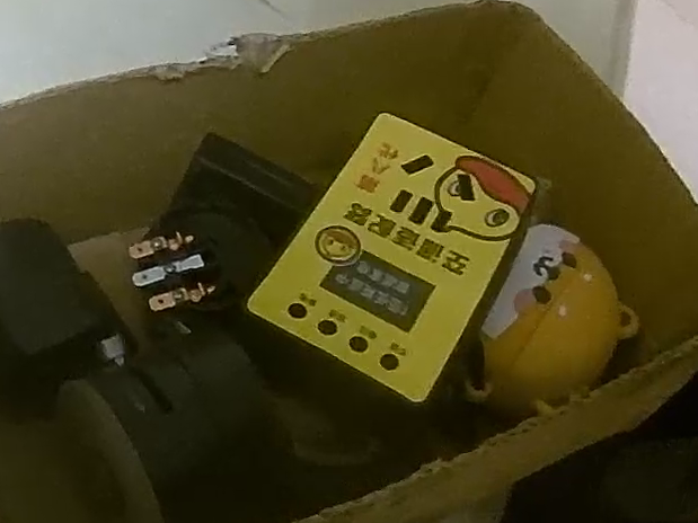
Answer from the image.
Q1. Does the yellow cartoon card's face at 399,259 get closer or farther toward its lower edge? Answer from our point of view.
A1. Closer

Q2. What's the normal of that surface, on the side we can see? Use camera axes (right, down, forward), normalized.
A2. [0.06, -0.60, -0.80]

